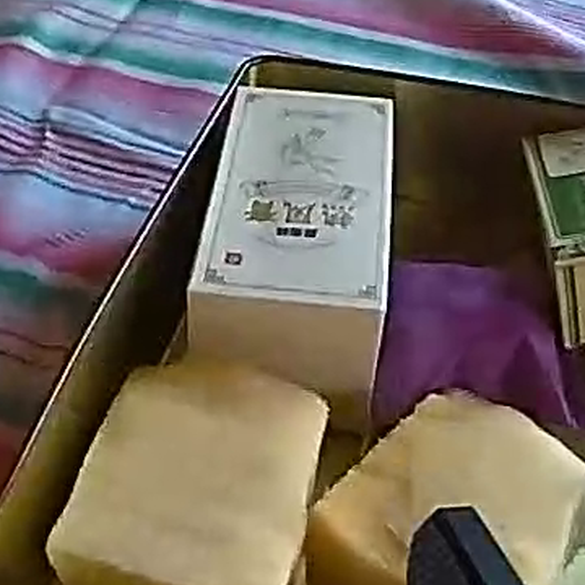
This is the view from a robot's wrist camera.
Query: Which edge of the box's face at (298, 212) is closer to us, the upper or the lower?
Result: lower
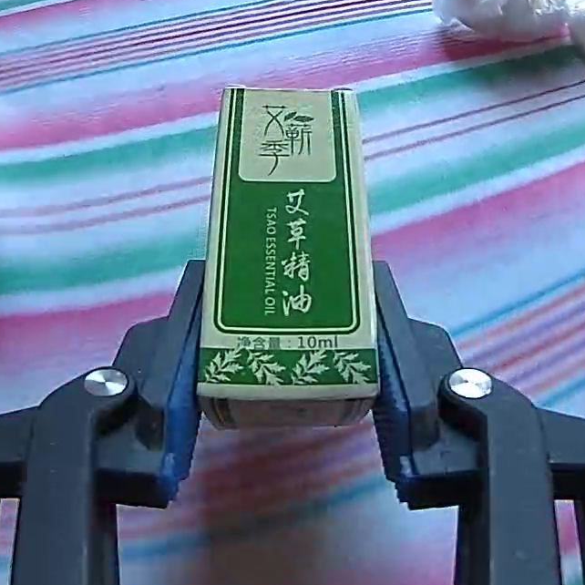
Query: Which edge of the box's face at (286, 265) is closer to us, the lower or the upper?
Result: lower
